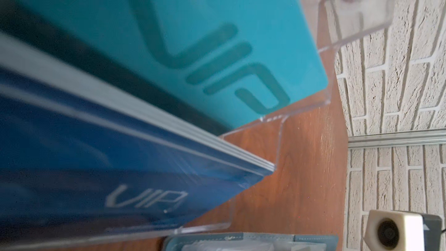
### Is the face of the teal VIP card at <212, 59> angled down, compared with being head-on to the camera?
Yes.

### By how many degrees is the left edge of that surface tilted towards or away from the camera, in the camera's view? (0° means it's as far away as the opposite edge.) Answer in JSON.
{"direction": "towards", "degrees": 6}

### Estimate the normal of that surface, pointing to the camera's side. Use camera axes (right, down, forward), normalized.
(0.11, 0.86, -0.50)

